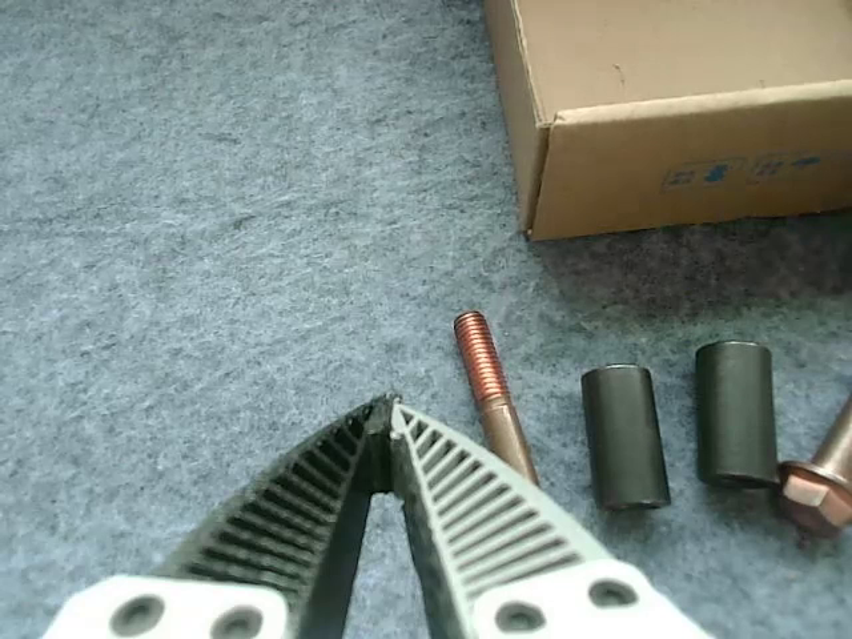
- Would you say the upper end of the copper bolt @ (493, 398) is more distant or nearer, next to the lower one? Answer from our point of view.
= More distant
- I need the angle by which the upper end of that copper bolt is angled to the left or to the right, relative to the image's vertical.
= To the left by 19 deg
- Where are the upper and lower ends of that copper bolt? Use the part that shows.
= (463, 313) and (524, 487)
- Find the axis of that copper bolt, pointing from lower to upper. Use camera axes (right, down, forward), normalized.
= (-0.26, -0.84, 0.47)
